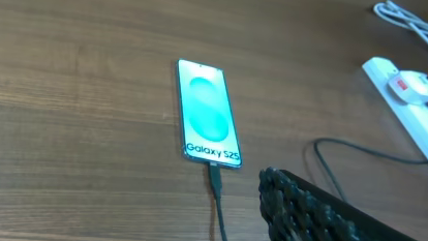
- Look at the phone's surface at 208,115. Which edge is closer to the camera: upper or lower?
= the lower edge
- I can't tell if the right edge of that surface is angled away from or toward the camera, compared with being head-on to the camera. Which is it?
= away from the camera
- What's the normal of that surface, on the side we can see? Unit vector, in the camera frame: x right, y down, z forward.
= x=0.49, y=-0.52, z=-0.70
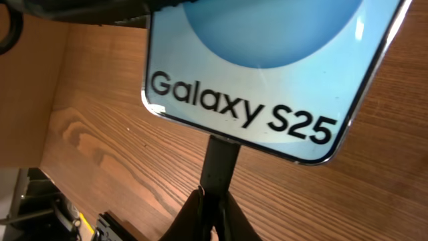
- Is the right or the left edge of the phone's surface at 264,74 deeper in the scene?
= the left edge
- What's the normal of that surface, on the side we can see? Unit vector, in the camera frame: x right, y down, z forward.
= x=-0.42, y=0.16, z=-0.89
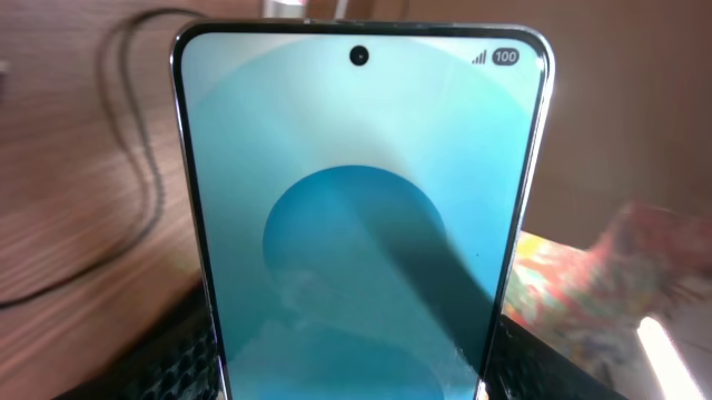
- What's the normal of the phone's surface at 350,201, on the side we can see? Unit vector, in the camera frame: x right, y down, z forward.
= x=-0.03, y=0.35, z=-0.94
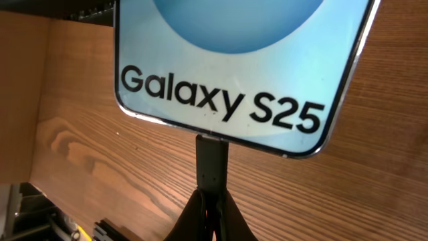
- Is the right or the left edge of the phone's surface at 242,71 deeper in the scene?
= the left edge
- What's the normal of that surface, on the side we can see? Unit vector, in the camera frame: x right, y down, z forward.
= x=-0.29, y=0.23, z=-0.93
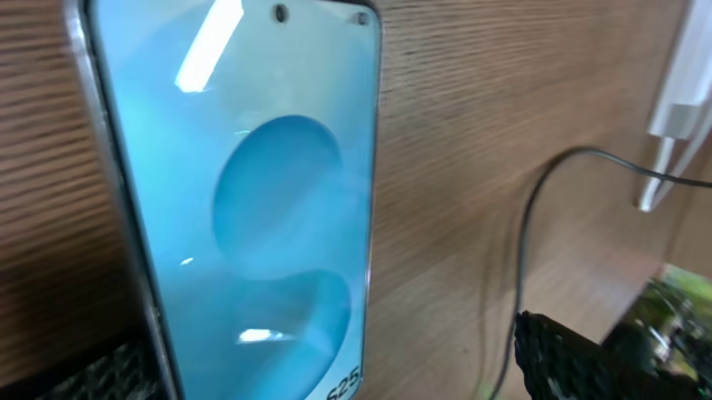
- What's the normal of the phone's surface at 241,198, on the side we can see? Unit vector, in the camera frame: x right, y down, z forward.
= x=0.67, y=0.29, z=-0.68
